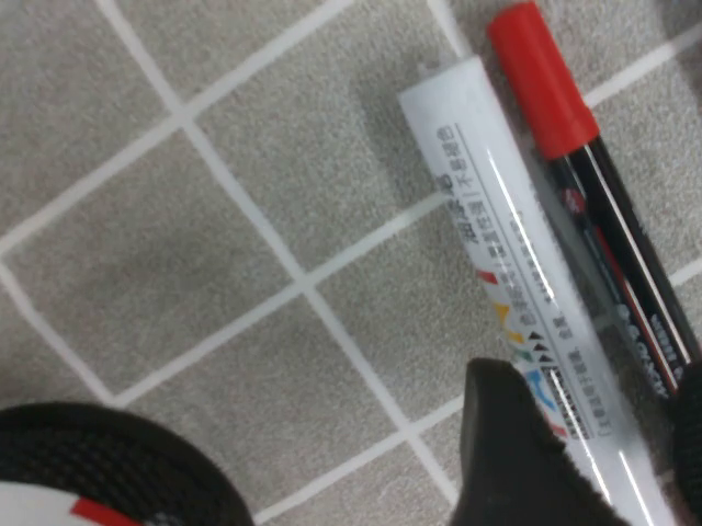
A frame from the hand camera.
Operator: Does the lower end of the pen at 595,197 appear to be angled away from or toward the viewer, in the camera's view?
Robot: away from the viewer
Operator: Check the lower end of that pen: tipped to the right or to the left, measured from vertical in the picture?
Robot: to the right
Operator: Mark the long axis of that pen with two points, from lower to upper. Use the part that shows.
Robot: 691,390 and 505,10
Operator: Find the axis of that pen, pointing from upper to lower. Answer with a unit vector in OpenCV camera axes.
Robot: [0.50, 0.84, 0.20]
